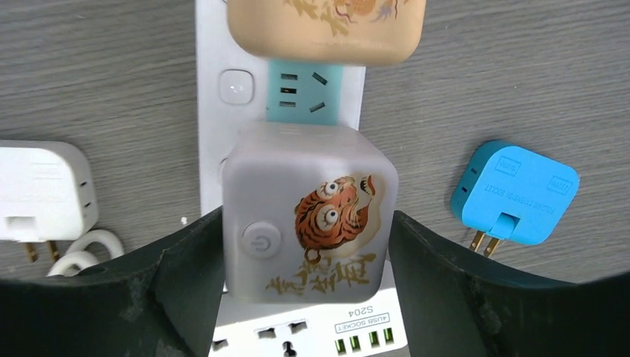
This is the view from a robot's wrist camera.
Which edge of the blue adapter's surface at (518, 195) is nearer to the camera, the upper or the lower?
Upper.
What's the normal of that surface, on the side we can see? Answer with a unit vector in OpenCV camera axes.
[0.05, 0.31, -0.95]
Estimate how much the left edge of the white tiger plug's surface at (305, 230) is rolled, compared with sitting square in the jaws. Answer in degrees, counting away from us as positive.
-6
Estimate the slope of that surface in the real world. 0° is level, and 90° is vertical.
2°.
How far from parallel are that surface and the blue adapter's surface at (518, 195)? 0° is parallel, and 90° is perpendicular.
3°.
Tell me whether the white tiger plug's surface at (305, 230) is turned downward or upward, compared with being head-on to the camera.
Down.
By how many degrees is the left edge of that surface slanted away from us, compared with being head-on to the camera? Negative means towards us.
-4
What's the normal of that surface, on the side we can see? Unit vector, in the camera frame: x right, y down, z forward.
[0.10, 0.29, -0.95]
